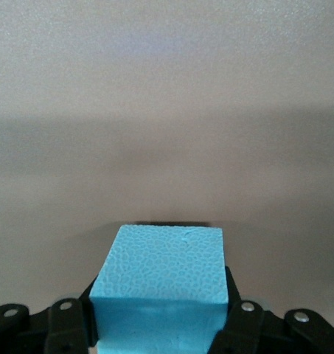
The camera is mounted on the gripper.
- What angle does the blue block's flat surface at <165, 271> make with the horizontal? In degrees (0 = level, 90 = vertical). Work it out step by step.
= Normal (right, down, forward): (0.02, -0.90, -0.44)
Up: (-0.04, 0.34, -0.94)
Result: 84°
